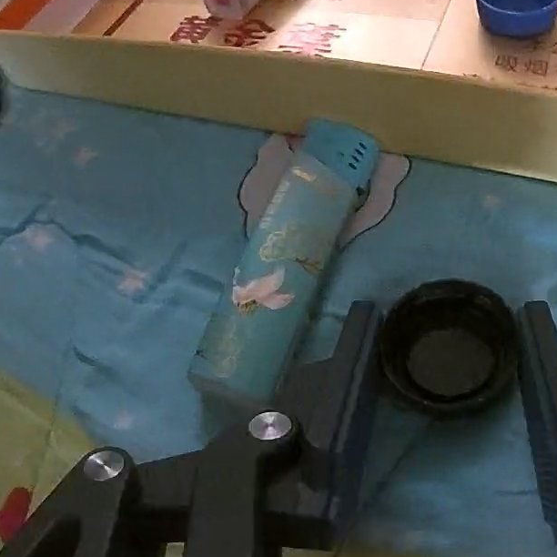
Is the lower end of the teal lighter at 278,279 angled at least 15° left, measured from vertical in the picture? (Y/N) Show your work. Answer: Ends: lower 212,433; upper 350,126
Result: Y
